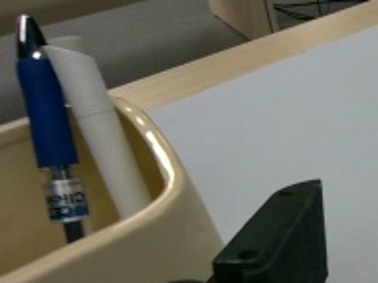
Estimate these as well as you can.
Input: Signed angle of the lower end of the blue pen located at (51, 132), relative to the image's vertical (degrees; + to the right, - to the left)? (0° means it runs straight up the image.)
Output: 13
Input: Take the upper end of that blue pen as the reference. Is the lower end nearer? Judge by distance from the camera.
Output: Yes
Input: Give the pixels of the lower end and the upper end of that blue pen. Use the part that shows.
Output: (75, 240) and (23, 14)
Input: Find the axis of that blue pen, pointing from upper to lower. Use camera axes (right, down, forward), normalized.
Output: x=0.16, y=0.98, z=-0.11
